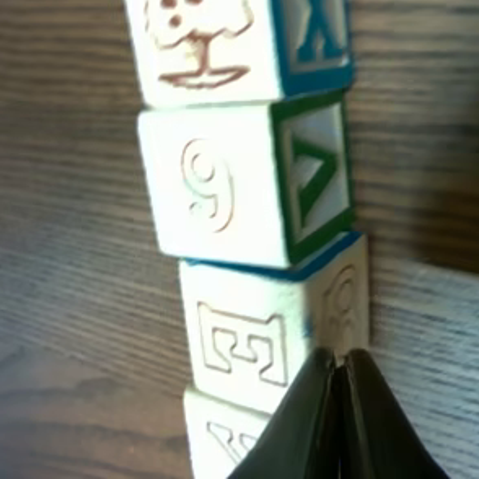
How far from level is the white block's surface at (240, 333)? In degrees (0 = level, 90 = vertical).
3°
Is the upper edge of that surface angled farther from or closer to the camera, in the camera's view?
Closer to the camera
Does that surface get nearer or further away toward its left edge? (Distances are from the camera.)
Further away
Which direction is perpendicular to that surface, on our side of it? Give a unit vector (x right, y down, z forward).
(-0.54, 0.34, -0.77)
